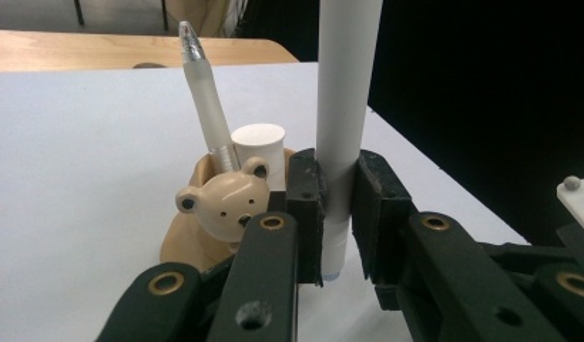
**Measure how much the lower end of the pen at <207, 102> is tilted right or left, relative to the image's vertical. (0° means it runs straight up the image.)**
Right by 17°

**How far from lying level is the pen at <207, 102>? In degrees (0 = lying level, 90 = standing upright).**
47°

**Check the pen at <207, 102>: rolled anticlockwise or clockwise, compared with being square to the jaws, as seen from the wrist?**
Anticlockwise

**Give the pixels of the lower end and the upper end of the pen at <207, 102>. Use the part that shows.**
<228, 172> and <183, 21>

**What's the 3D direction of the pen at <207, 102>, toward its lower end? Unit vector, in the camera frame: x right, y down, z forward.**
x=0.22, y=0.93, z=0.28

